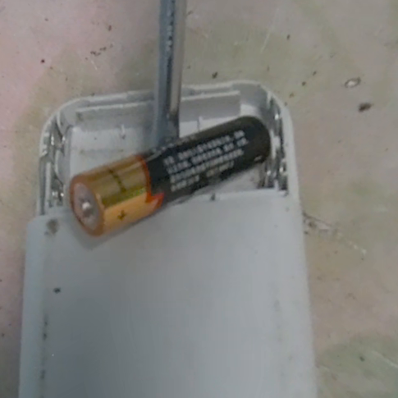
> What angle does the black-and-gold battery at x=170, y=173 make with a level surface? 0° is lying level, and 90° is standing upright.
28°
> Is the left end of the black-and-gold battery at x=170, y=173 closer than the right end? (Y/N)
Y
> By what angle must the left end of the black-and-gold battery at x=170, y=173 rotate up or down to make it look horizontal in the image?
turn it up by 23°
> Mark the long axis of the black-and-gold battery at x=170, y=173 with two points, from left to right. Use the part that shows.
x=73, y=215 and x=269, y=130
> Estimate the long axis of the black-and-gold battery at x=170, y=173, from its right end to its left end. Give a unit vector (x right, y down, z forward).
x=-0.82, y=0.35, z=-0.45
